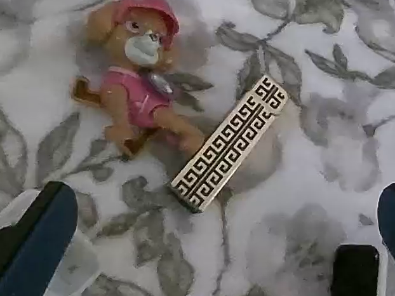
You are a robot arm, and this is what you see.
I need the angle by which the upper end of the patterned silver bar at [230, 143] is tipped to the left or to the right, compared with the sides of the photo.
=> To the right by 39 degrees.
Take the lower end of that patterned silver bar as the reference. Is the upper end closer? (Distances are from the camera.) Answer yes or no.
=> No.
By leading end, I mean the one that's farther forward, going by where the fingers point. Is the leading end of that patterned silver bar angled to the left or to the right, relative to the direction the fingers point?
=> To the right.
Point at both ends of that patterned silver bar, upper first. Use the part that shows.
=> [277, 83] and [182, 203]
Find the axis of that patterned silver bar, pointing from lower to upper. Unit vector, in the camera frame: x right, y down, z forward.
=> [0.61, -0.73, 0.31]
